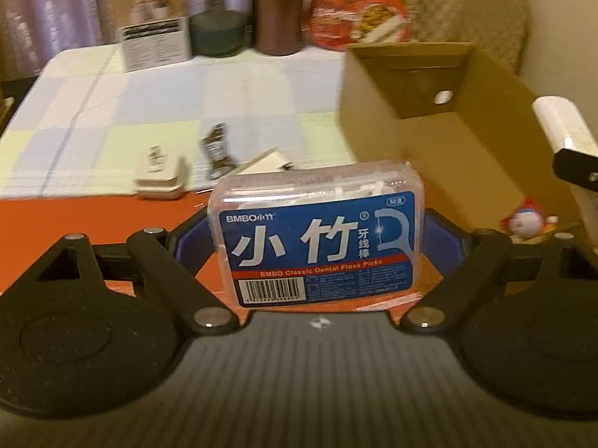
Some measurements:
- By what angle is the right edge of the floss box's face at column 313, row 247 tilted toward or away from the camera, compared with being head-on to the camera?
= away by 6°
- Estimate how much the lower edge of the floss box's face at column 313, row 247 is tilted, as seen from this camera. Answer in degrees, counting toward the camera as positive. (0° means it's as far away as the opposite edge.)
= -24
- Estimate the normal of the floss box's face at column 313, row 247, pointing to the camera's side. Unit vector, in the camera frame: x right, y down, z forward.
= x=0.06, y=0.35, z=-0.93
